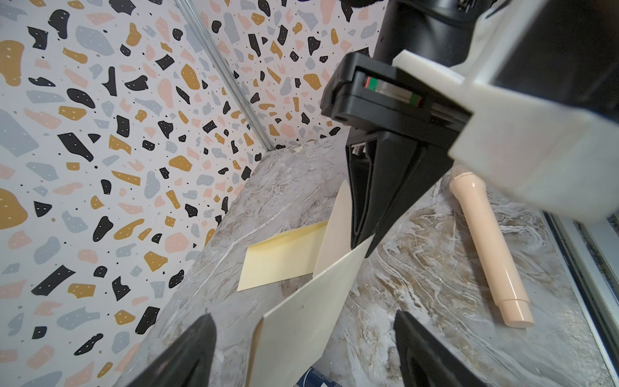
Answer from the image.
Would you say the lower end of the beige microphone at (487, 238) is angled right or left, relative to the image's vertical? Right.
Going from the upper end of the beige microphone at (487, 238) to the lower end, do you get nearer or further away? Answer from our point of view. Nearer.
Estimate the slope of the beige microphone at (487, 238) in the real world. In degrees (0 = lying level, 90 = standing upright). 1°.
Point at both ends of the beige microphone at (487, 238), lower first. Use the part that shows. (522, 327) and (458, 165)
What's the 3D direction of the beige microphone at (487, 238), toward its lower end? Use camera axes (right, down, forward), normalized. (-0.18, 0.71, -0.69)
